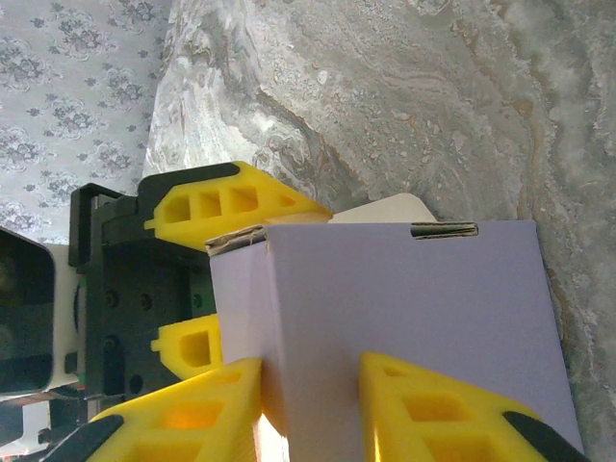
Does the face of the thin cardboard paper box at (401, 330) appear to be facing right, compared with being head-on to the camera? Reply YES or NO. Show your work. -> Normal (right, down, forward): (0.58, -0.18, -0.80)
Result: YES
